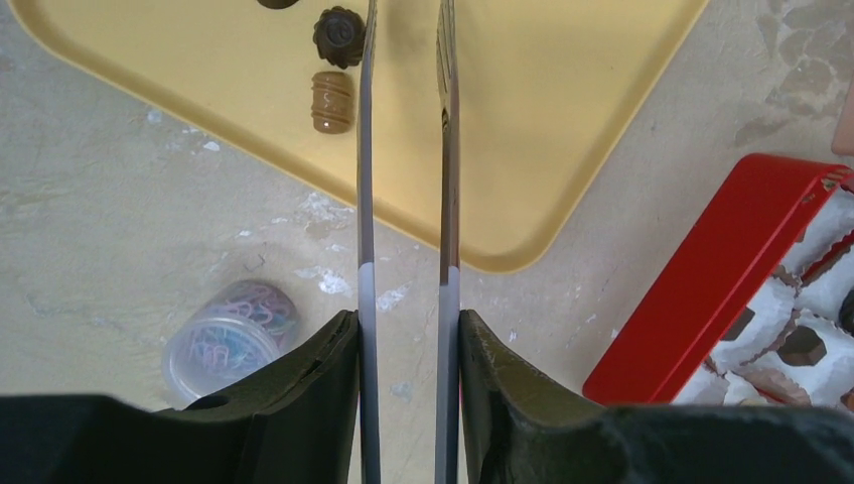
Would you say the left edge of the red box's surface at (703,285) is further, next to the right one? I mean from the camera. yes
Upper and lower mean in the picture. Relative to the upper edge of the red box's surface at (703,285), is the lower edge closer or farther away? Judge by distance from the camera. closer
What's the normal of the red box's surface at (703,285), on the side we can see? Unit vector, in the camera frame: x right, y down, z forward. [-0.89, -0.41, -0.19]
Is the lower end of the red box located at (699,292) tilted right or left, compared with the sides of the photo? left
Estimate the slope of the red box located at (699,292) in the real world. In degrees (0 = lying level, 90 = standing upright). 0°
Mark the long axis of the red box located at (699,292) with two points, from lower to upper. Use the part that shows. (608,415) and (803,150)
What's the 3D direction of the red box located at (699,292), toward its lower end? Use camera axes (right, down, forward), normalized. [-0.45, 0.86, 0.26]
